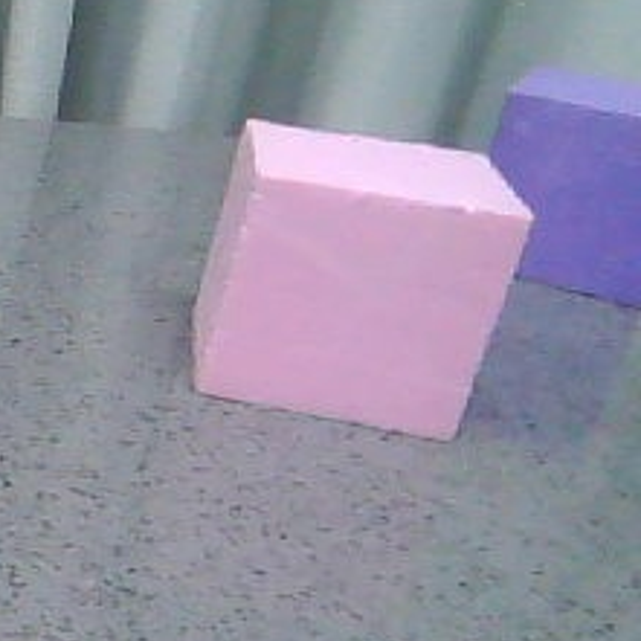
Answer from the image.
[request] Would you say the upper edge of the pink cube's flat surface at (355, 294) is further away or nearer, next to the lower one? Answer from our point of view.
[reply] nearer
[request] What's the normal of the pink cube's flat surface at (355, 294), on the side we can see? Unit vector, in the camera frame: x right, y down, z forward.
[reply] (0.07, 0.35, -0.94)
